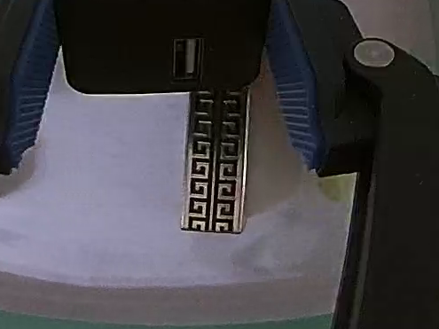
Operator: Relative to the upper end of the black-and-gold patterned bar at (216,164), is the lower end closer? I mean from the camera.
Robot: No
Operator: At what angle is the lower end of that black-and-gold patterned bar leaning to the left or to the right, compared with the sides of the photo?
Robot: To the left by 2°
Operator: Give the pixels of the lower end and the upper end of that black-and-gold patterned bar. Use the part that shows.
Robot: (213,234) and (218,92)
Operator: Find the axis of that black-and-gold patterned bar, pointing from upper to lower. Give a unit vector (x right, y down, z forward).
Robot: [-0.01, 0.97, 0.23]
